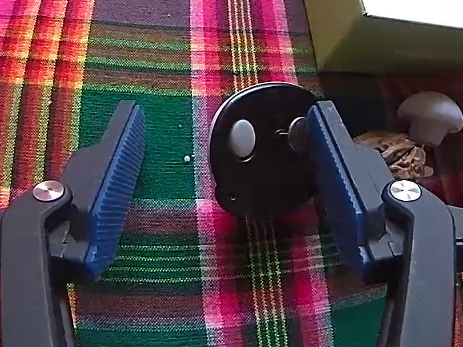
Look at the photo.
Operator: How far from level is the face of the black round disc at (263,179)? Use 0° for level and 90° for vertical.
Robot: 27°
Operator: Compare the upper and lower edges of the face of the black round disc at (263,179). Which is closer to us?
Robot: The upper edge
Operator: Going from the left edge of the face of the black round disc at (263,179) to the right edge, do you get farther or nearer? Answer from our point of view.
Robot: Farther
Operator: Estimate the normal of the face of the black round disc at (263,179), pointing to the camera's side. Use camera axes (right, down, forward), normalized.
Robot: [0.13, 0.22, -0.97]
